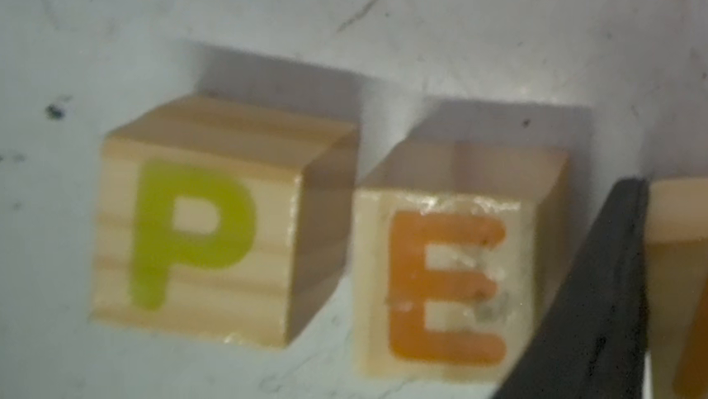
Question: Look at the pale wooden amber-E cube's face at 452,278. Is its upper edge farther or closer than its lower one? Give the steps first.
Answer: Normal (right, down, forward): x=-0.49, y=0.47, z=-0.74
Result: closer

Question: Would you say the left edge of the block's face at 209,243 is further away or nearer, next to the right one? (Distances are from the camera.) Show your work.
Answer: Normal (right, down, forward): x=-0.48, y=0.46, z=-0.74
Result: further away

